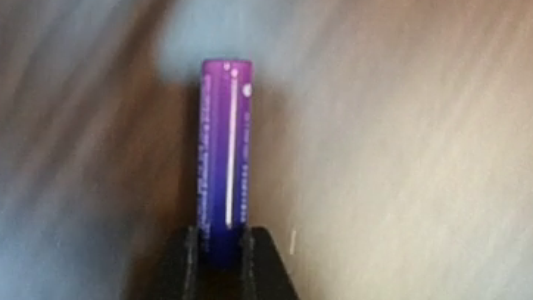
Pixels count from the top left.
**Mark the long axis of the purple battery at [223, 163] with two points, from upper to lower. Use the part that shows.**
[226, 59] and [220, 266]

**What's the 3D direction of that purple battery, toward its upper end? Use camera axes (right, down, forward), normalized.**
[0.03, -0.98, -0.21]

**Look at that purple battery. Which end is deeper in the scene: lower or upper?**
lower

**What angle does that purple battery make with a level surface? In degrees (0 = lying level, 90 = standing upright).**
6 degrees

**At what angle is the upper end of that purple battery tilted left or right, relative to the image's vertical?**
2 degrees right

